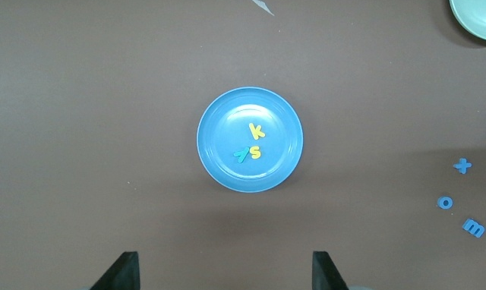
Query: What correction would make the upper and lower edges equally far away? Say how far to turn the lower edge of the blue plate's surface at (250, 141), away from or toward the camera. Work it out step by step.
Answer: Normal (right, down, forward): [-0.02, 0.09, -1.00]
Result: Turn it toward the camera by 4 degrees.
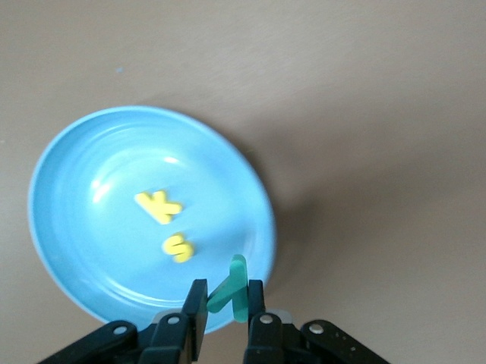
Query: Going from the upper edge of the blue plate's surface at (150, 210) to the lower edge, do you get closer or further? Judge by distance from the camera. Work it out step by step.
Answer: Normal (right, down, forward): [-0.10, 0.26, -0.96]
Result: Further.
